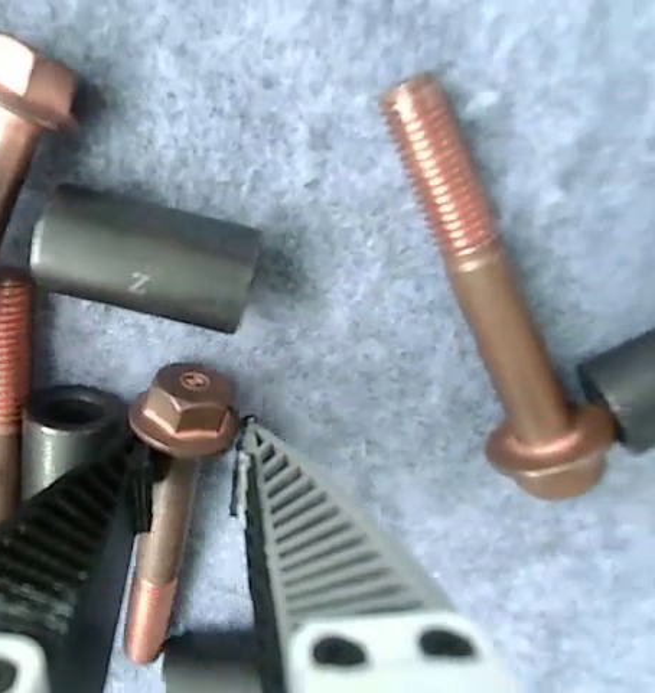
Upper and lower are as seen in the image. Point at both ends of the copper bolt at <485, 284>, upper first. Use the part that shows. <407, 80> and <566, 497>
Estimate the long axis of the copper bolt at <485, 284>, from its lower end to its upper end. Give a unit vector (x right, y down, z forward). [-0.39, -0.85, -0.36]
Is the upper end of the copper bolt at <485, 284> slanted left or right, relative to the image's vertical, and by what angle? left by 21 deg
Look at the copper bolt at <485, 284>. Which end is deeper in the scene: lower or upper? lower
